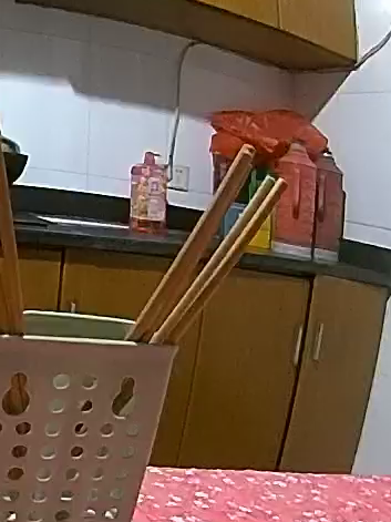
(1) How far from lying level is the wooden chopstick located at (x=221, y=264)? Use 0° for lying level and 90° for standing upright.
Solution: 61°.
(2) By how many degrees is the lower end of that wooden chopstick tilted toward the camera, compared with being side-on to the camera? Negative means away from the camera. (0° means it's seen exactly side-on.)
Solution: 2
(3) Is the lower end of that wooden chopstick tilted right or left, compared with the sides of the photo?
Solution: Left.
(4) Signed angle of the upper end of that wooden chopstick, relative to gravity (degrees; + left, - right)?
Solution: -29
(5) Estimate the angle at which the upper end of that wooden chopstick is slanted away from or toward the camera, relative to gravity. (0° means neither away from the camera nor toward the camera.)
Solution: Away from the camera by 6°.
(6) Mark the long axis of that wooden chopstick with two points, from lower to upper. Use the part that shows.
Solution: (x=157, y=347) and (x=281, y=179)
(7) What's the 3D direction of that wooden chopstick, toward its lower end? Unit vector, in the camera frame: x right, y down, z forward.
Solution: x=-0.62, y=0.79, z=-0.02
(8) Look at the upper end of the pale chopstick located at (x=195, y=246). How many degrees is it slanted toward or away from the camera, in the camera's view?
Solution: 0°.
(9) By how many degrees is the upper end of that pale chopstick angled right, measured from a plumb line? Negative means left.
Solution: 24
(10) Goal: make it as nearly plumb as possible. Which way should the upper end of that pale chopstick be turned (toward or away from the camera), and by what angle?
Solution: Turn it toward the camera by 2°.
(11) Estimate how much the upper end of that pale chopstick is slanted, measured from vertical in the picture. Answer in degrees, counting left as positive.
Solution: -31
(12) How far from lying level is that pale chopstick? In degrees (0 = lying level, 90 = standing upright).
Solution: 66°.
